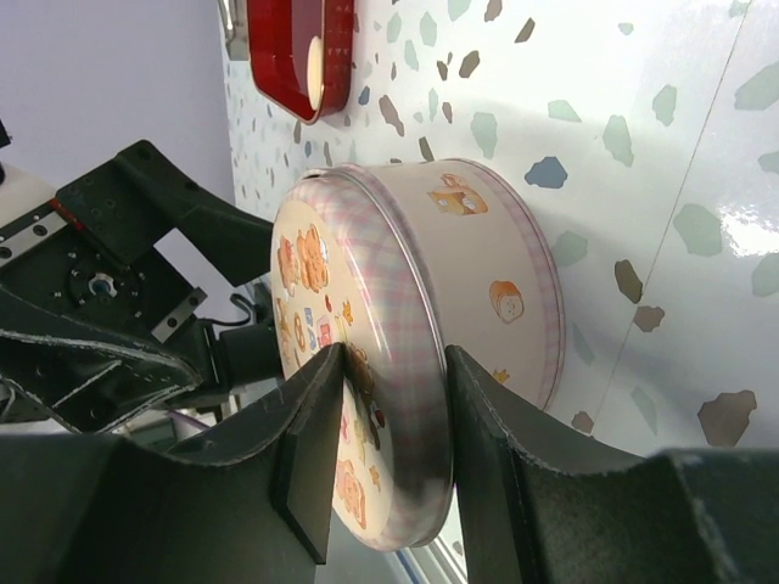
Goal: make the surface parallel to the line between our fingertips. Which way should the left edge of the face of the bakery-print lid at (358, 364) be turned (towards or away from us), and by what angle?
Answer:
turn it towards us by 60 degrees
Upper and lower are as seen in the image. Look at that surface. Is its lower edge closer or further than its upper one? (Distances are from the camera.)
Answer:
further
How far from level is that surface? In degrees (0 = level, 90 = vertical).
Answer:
1 degree
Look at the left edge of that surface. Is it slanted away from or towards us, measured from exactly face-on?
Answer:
away from us
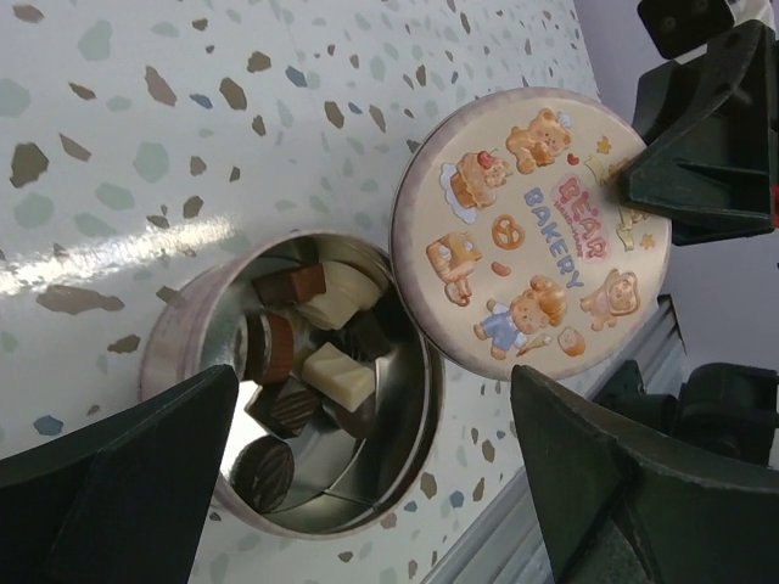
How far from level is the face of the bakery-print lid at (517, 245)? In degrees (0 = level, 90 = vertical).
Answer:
39 degrees
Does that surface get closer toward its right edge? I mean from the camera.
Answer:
no
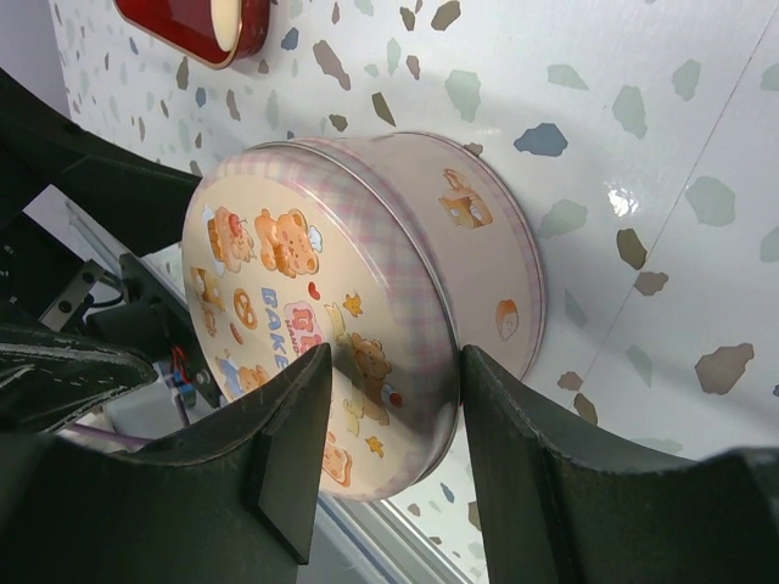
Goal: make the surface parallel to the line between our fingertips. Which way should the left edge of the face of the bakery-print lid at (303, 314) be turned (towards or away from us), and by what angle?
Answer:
turn it towards us by 40 degrees
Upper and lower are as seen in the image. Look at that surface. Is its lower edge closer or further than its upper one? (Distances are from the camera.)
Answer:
further
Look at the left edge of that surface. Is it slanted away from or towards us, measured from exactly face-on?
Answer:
away from us
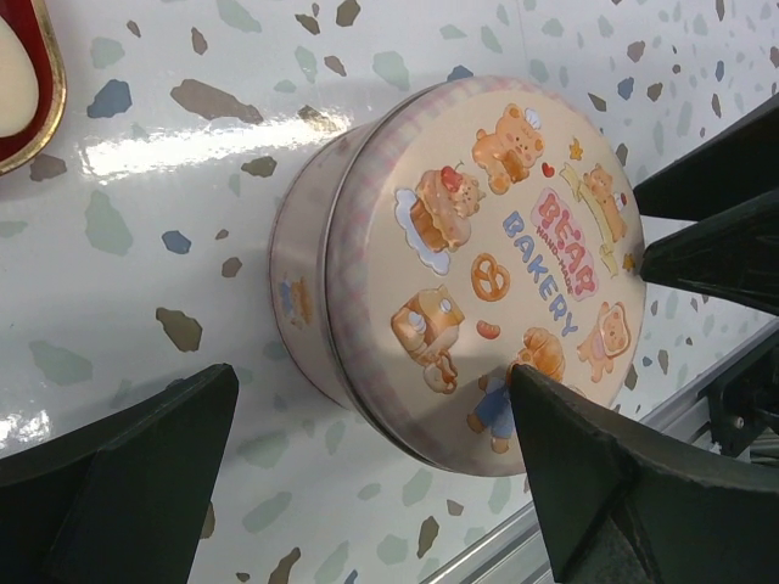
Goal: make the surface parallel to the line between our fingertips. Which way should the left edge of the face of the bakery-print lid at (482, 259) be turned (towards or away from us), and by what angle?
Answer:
turn it away from us by 27 degrees
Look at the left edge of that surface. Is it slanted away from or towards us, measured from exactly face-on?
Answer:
towards us
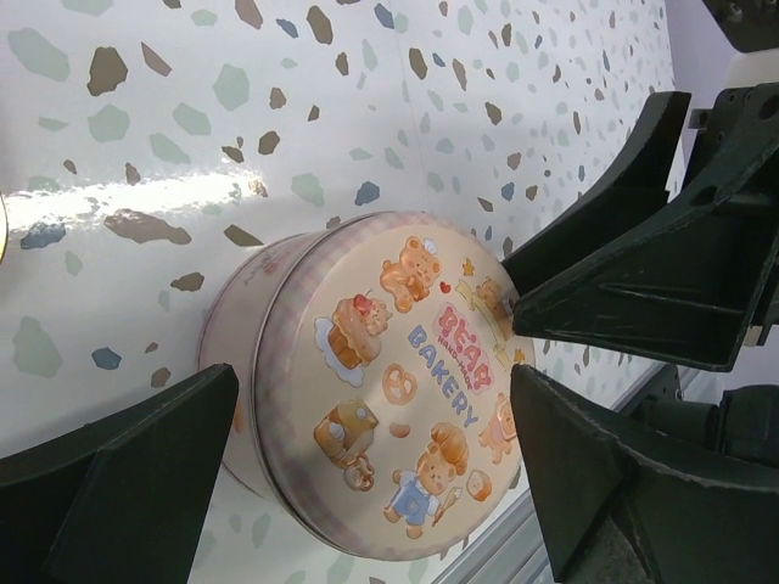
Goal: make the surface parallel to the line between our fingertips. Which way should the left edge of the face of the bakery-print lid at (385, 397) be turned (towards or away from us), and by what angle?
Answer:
turn it away from us by 37 degrees
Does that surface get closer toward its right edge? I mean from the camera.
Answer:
no
